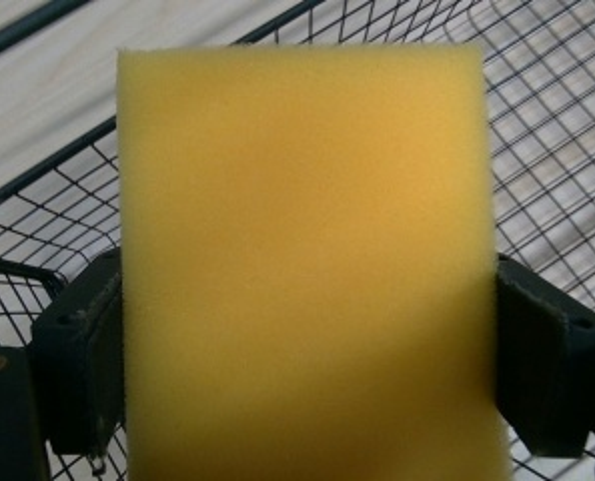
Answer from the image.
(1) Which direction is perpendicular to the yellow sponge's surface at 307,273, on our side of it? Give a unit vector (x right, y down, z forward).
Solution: (0.13, 0.01, -0.99)
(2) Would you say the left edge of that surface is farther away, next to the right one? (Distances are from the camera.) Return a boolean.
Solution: False
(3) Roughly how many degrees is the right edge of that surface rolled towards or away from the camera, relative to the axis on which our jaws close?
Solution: 2 degrees away
